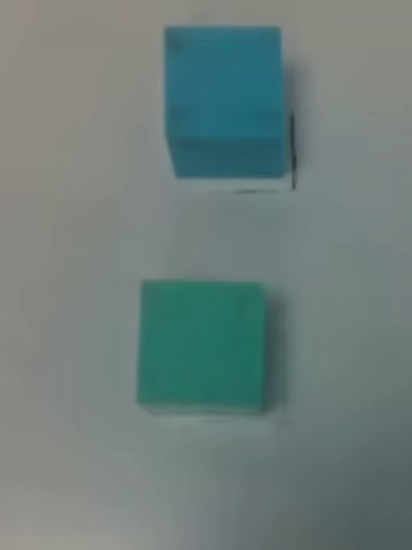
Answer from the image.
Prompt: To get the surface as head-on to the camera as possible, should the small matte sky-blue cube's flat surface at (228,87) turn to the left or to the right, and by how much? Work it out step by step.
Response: Normal (right, down, forward): x=-0.04, y=-0.25, z=-0.97
Result: Turn it 1 degree right

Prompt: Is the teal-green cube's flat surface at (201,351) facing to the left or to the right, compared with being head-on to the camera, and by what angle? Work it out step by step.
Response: Normal (right, down, forward): x=0.00, y=-0.25, z=-0.97
Result: 1 degree left

